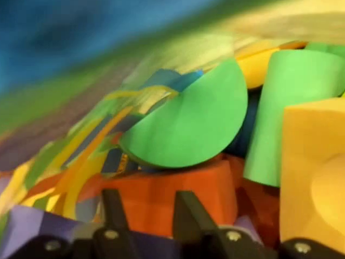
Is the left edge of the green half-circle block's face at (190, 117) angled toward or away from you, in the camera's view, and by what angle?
away by 7°
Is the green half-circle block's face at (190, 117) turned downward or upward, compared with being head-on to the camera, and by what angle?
up by 11°
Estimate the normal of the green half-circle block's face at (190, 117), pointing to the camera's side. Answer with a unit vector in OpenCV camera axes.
(-0.15, -0.16, -0.98)
